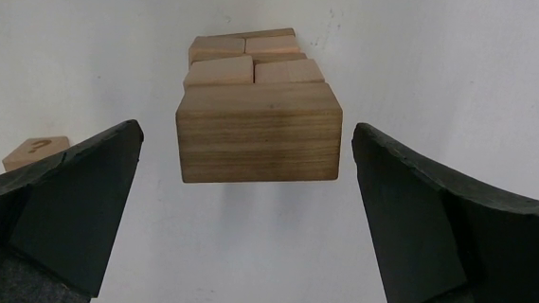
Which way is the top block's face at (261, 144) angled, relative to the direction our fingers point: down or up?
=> Up
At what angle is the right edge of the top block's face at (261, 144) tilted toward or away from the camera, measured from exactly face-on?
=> 1° away
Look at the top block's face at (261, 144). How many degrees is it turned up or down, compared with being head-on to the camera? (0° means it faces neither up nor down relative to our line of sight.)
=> 28° down
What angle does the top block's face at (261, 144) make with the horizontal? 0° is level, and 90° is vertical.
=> 2°
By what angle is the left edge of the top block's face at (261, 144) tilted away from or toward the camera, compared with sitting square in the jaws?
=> 1° toward
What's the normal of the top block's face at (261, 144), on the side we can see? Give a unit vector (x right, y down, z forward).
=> x=0.04, y=0.48, z=-0.87
